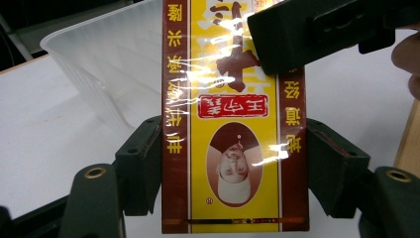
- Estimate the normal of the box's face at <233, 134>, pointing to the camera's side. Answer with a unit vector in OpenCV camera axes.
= x=0.02, y=-0.04, z=-1.00
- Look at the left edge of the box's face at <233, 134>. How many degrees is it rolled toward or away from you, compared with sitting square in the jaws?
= 1° toward me
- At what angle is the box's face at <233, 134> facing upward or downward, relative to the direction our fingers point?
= 21° upward
